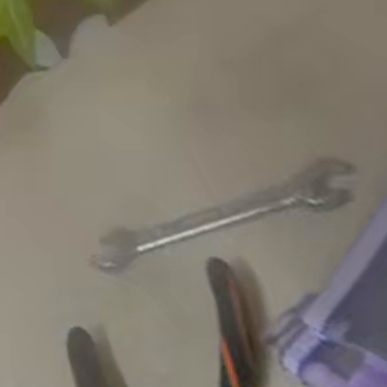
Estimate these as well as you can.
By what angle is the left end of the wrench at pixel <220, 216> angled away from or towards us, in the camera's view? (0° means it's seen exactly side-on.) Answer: Away by 12°
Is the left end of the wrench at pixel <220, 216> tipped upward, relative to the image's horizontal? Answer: No
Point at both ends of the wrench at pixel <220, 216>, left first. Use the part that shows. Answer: <92, 256> and <355, 174>
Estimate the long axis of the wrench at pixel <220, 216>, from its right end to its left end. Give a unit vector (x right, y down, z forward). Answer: (-0.93, 0.30, 0.23)
